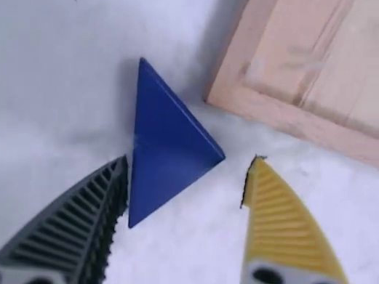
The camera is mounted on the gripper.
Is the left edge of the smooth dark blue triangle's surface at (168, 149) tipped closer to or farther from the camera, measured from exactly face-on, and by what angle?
3 deg closer
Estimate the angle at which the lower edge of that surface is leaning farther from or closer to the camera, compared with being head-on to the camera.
22 deg farther
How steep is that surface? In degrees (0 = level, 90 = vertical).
2 deg
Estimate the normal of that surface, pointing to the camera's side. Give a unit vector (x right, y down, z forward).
(0.11, 0.35, -0.93)
